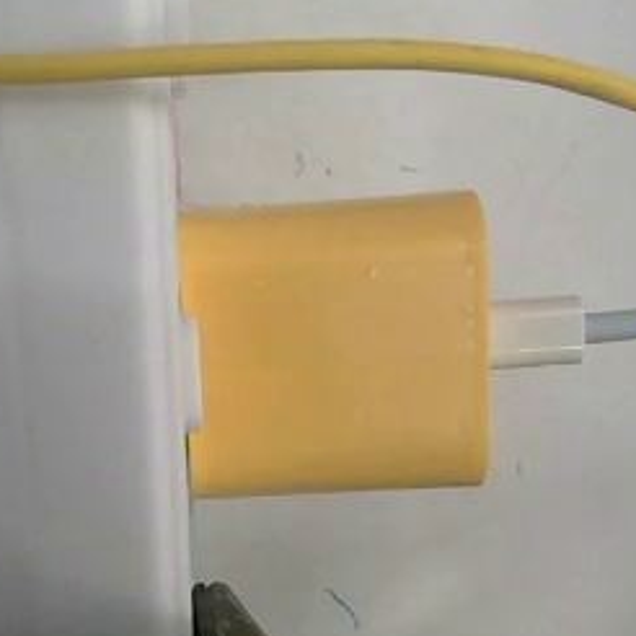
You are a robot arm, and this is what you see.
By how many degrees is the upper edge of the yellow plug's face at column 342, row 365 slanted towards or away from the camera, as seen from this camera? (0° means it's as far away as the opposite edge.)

Towards by 2°.

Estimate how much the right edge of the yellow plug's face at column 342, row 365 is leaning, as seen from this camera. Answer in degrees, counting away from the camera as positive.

13

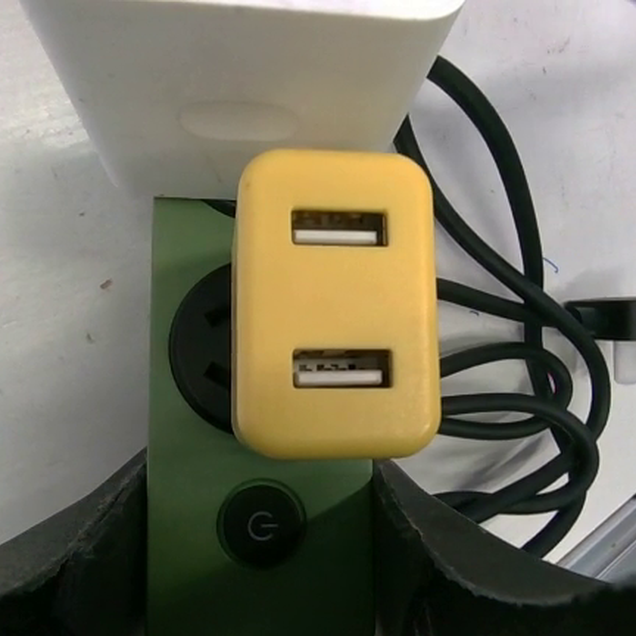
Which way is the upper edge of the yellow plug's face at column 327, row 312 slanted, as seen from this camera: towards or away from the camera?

Away.

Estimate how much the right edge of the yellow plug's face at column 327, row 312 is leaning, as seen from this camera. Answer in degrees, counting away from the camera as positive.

8

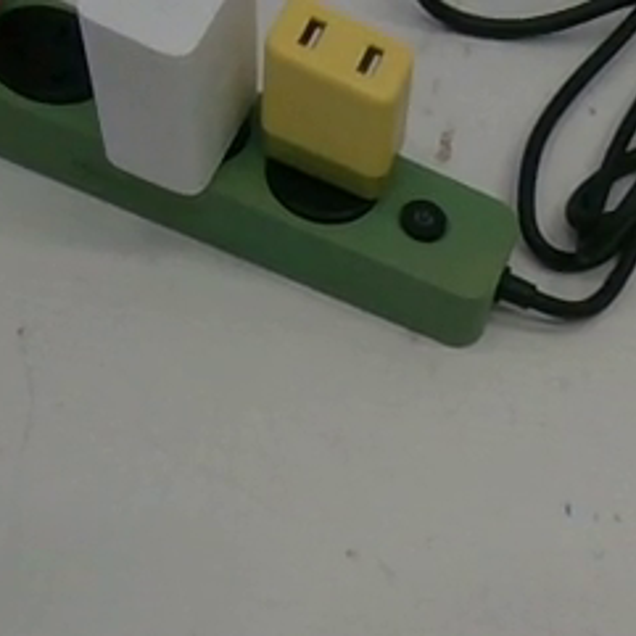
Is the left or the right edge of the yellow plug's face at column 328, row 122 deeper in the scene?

Left.

